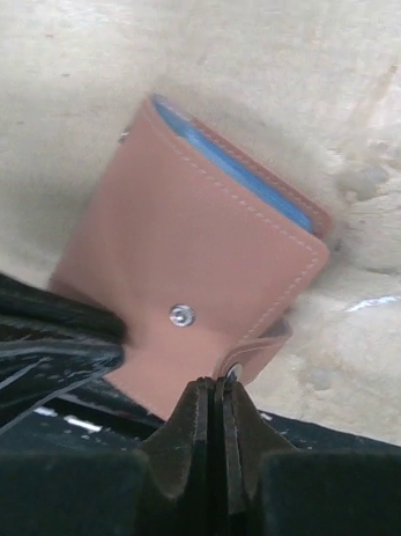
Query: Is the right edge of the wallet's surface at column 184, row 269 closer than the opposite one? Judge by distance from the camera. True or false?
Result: True
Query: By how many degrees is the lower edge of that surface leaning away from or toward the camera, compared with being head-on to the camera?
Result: 21 deg away from the camera
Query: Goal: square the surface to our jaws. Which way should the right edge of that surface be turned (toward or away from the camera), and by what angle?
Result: Turn it 19 deg away from the camera
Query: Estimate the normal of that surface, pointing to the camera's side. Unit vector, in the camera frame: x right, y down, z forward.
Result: (-0.36, 0.32, -0.87)
